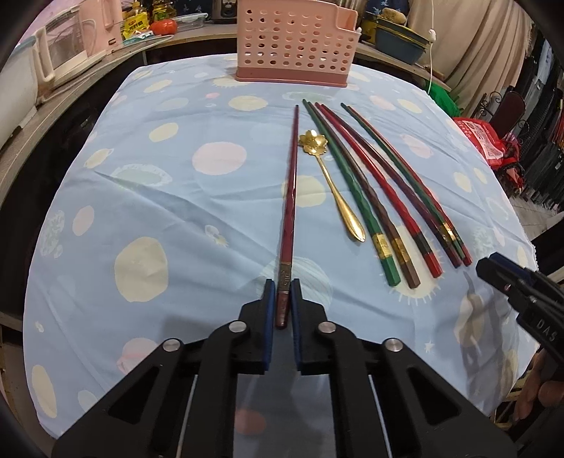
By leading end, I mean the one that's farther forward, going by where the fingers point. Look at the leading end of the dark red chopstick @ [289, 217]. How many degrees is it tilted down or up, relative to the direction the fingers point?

44° up

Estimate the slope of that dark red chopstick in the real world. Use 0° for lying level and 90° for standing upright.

0°

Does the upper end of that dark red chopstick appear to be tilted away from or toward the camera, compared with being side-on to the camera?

away

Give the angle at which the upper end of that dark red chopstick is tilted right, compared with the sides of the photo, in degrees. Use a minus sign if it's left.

4

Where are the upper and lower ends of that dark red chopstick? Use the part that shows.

[296, 105] and [280, 329]

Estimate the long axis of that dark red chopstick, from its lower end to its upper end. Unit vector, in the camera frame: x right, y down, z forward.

x=0.08, y=-0.86, z=0.51

